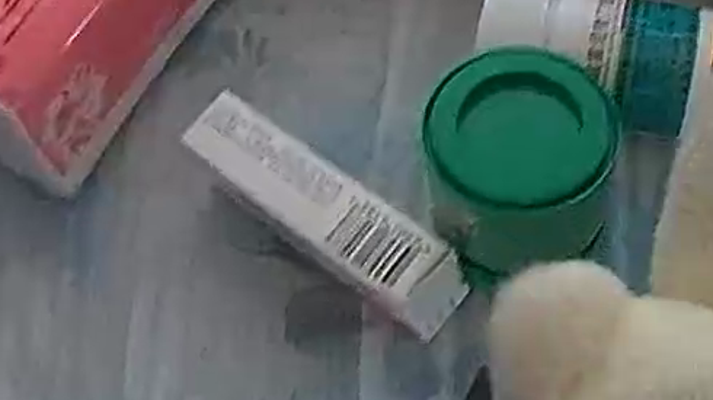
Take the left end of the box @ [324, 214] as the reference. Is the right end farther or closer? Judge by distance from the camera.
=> closer
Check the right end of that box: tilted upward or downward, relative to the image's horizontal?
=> down
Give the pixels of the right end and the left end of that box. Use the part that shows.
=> [454, 311] and [199, 113]
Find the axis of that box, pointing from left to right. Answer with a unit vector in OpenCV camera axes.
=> x=0.73, y=0.53, z=-0.43
